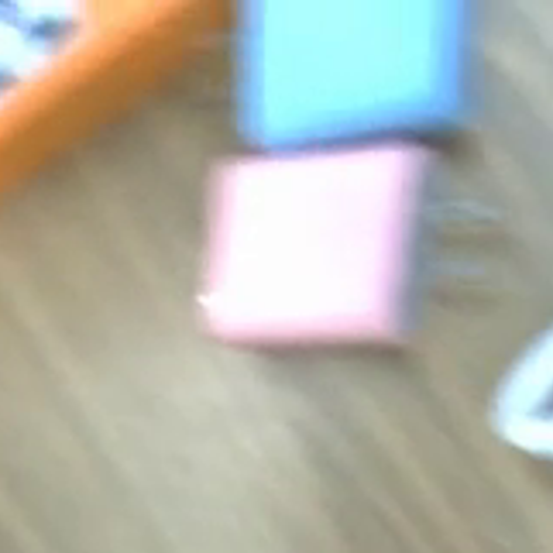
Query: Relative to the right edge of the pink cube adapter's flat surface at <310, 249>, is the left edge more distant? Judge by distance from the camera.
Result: Yes
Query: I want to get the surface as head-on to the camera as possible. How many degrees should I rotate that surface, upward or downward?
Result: Turn it down by 7 degrees
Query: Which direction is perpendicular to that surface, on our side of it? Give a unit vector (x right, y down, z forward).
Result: (-0.33, -0.09, -0.94)
